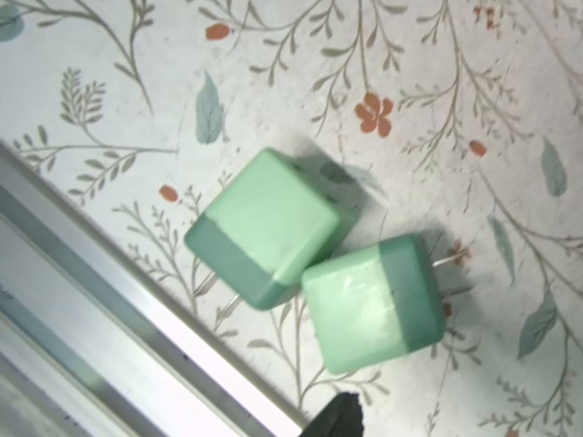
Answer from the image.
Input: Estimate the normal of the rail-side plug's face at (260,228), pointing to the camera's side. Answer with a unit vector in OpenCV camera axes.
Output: x=-0.41, y=-0.04, z=-0.91
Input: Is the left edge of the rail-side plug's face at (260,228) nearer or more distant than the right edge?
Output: More distant.
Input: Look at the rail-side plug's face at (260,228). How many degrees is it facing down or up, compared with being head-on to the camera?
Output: 1 deg up.
